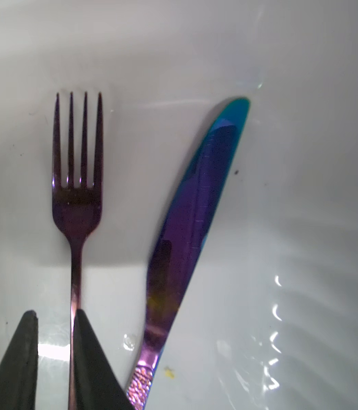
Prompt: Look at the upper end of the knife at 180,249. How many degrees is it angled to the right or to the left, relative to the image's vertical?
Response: right by 18°

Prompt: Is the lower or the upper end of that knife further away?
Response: lower

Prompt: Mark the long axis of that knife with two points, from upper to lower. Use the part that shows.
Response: 229,96 and 129,404

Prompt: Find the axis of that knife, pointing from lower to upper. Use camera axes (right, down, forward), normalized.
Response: (0.29, -0.95, -0.09)

